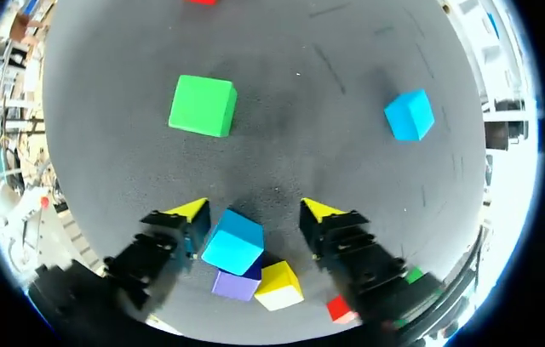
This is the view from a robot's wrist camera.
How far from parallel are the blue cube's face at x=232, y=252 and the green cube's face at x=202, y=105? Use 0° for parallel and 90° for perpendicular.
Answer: 3°
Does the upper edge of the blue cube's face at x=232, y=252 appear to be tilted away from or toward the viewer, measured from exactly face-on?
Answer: toward
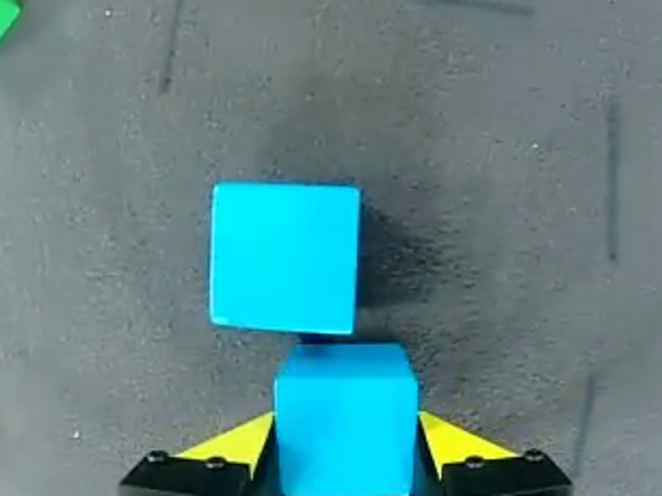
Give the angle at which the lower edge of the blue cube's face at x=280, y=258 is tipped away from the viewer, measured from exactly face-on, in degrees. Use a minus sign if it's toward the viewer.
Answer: 5
